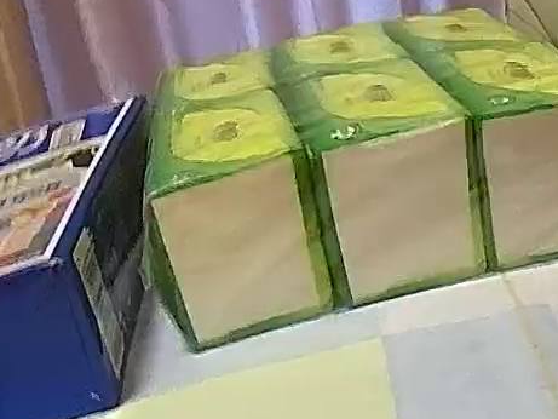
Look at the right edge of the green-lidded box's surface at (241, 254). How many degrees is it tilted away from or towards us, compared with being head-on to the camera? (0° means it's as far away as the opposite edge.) away by 7°
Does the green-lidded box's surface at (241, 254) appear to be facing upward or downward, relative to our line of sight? down
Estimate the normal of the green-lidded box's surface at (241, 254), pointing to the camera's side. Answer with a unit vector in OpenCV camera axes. (0.14, 0.36, -0.92)
